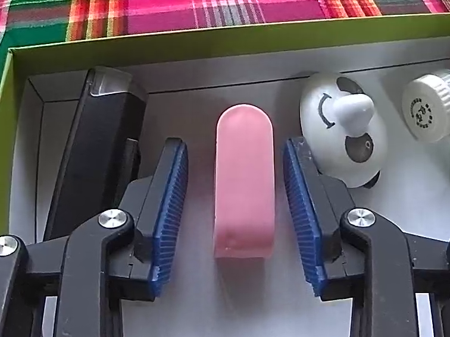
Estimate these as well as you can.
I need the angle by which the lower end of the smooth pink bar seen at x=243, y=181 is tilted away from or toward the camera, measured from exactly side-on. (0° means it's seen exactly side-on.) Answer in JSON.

{"direction": "toward", "degrees": 9}

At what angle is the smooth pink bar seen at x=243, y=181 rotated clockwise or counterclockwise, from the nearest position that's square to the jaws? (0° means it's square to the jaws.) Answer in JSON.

{"direction": "clockwise", "degrees": 2}

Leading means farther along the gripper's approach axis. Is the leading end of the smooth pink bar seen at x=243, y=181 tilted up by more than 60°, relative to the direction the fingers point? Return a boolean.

false

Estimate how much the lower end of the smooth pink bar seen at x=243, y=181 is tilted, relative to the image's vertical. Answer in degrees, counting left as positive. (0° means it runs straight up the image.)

1

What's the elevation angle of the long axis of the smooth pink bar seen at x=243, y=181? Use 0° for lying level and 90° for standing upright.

9°

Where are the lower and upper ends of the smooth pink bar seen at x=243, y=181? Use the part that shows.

x=241, y=258 and x=244, y=104

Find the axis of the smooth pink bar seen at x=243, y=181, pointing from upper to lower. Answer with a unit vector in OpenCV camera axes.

[-0.03, 0.98, -0.18]

